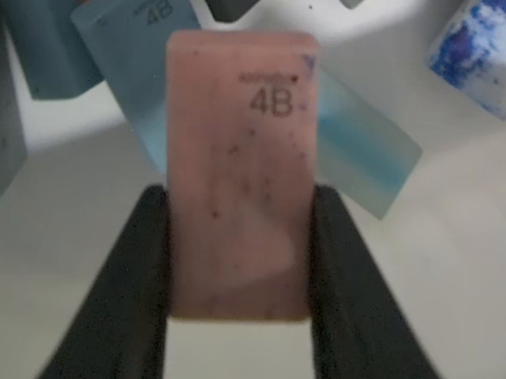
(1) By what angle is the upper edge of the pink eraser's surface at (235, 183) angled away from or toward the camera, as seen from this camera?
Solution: 24 deg toward the camera.
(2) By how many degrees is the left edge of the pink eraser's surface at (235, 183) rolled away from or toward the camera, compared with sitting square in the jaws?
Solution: 1 deg away from the camera.
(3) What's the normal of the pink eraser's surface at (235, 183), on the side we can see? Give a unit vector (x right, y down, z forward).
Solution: (0.02, 0.42, -0.91)
